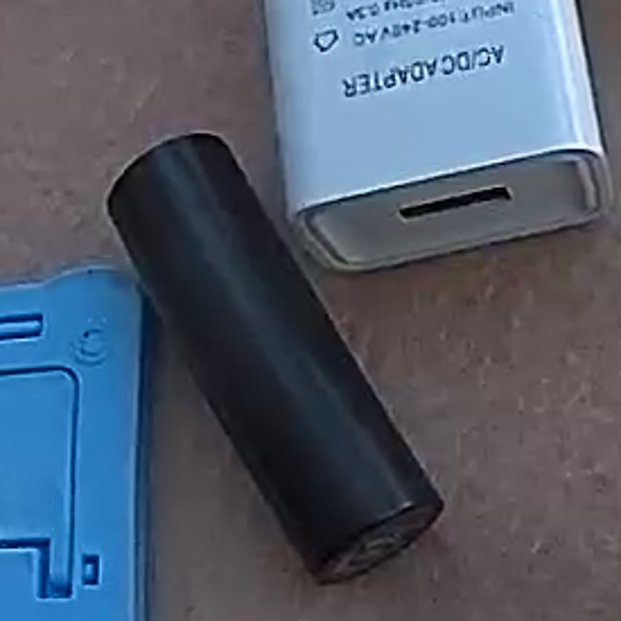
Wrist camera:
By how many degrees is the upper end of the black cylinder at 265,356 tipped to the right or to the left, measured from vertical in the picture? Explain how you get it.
Ends: upper 147,152; lower 392,557
Result: 31 degrees left

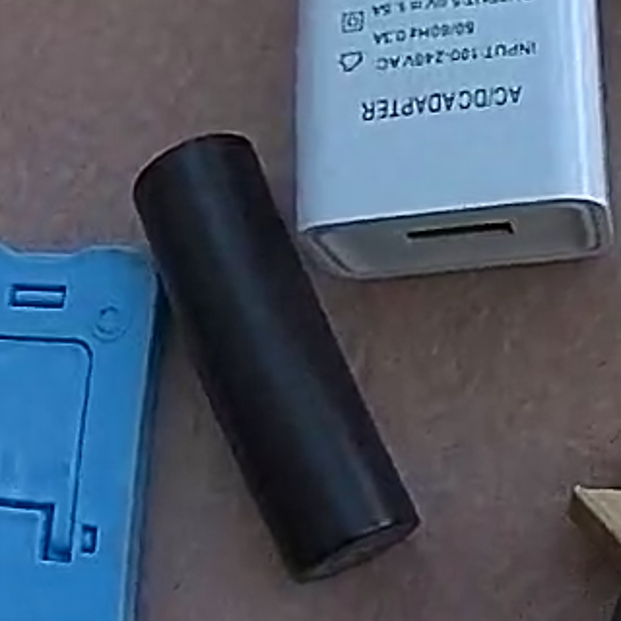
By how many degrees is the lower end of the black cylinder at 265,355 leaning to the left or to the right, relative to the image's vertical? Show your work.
Ends: lower 359,565; upper 183,142
Result: 23 degrees right

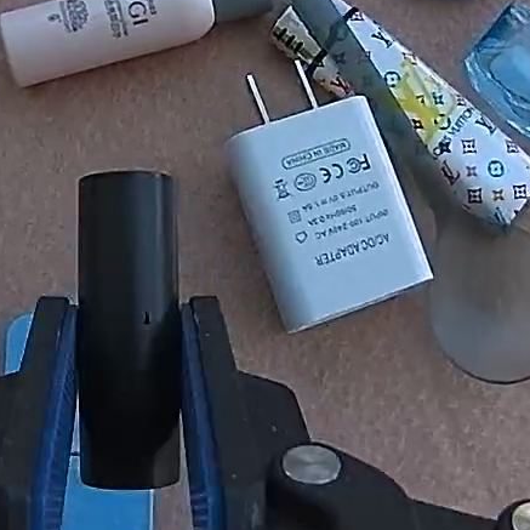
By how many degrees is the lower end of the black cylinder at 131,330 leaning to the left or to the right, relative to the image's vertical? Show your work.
Ends: lower 126,488; upper 136,171
Result: 2 degrees left

